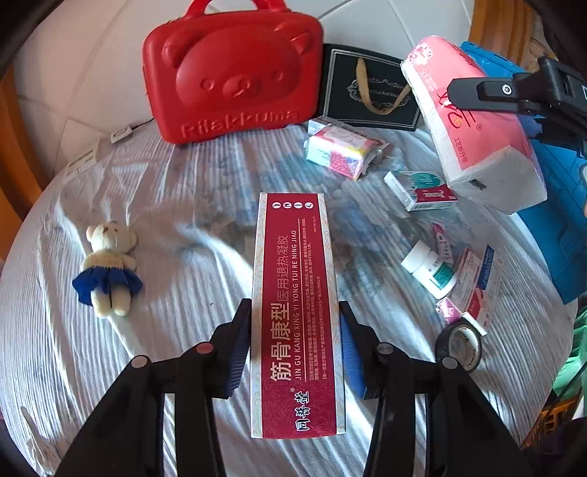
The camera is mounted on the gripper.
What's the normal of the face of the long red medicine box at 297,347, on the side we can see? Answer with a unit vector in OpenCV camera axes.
(0.01, -0.58, -0.81)
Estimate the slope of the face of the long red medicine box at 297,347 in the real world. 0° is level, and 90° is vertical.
4°.
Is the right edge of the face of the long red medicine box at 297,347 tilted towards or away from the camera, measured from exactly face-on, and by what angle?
Away from the camera by 2°.
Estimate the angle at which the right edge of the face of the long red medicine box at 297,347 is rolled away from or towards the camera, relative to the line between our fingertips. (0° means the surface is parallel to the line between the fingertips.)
0°.
